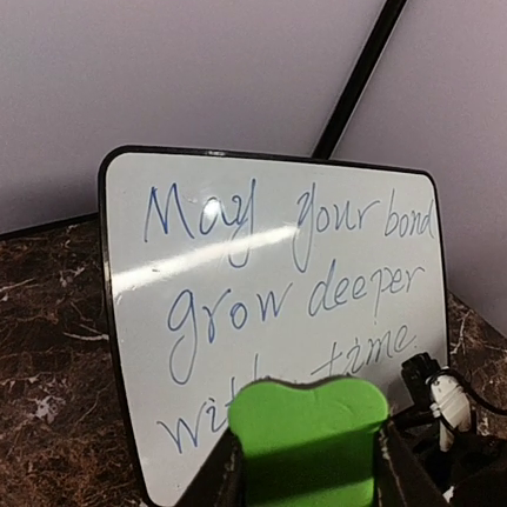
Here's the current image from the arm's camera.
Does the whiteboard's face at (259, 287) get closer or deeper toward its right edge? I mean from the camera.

deeper

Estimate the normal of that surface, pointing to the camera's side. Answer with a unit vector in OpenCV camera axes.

(0.51, -0.05, -0.86)

